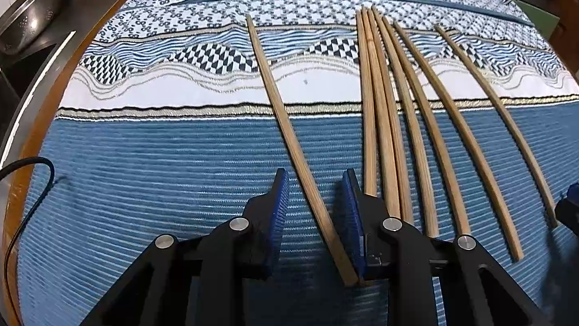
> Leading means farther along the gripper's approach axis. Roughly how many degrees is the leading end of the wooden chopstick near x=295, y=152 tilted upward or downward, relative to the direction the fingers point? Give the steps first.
Ends: upper x=246, y=15; lower x=352, y=285
Axis, lower to upper (right, down, forward): [-0.31, -0.85, 0.42]
Fingers: [0.09, -0.45, 0.89]
Result: 39 degrees up
